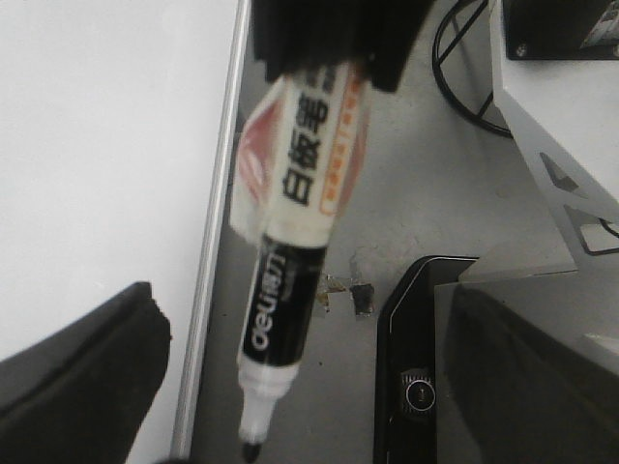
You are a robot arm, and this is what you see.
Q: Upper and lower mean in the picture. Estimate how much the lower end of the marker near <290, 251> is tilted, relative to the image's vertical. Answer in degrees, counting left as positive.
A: 12
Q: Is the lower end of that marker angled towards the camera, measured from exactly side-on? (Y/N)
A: N
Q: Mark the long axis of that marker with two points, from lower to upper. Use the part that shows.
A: <246, 461> and <332, 59>
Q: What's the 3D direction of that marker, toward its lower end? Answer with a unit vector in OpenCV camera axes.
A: x=-0.21, y=0.95, z=0.24
